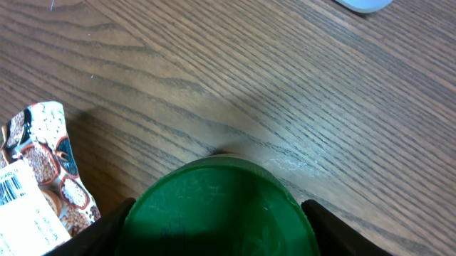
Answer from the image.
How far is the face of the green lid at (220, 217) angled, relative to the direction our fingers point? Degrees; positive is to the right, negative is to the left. -5
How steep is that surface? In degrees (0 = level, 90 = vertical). 4 degrees.
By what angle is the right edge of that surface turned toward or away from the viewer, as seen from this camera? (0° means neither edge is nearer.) Toward the viewer by 6 degrees.
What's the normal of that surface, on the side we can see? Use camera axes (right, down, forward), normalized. x=-0.07, y=-0.02, z=-1.00
